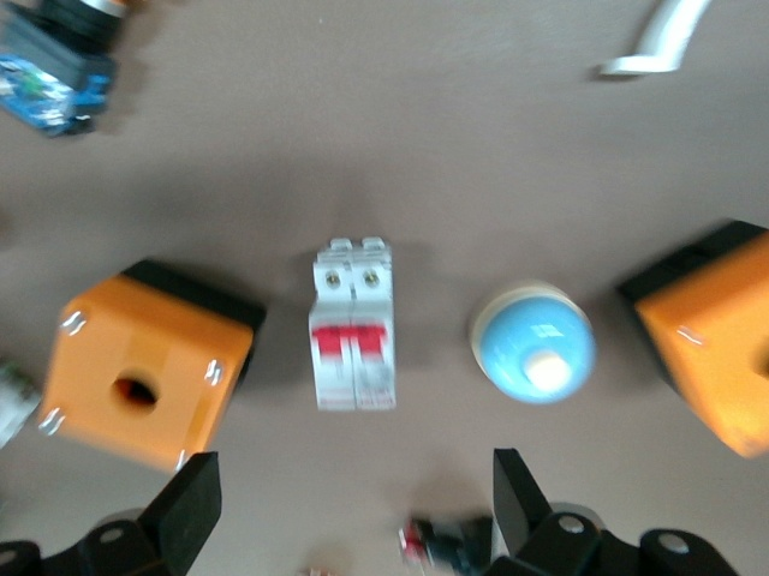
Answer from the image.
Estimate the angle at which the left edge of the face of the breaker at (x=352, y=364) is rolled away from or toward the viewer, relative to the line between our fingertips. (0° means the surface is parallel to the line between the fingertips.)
1° toward
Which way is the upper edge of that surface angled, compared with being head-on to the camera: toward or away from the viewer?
Toward
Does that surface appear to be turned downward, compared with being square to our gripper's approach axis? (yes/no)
Yes
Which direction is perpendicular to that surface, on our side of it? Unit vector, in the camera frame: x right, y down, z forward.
x=0.02, y=0.46, z=-0.89
